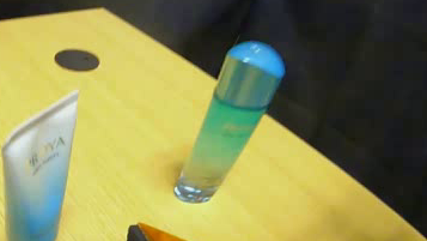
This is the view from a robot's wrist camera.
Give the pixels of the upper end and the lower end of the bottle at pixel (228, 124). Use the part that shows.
(262, 43) and (185, 202)
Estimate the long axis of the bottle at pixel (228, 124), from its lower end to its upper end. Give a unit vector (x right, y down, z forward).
x=0.30, y=-0.74, z=-0.61
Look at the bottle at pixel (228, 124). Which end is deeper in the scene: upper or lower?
Lower
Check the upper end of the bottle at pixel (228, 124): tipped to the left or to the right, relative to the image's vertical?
Right
